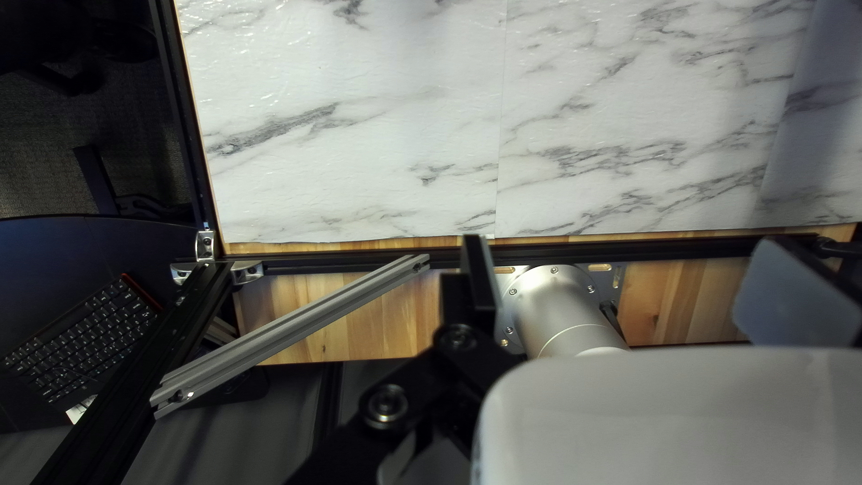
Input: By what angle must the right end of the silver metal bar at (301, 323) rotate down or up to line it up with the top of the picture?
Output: Turn it 28 degrees down
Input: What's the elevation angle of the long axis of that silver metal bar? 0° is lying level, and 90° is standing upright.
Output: 42 degrees
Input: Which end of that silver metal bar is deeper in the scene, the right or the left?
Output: Right
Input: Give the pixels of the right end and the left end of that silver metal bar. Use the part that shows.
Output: (428, 255) and (148, 404)
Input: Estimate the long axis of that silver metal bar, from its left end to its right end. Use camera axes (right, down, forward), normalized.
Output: (0.67, -0.34, 0.66)
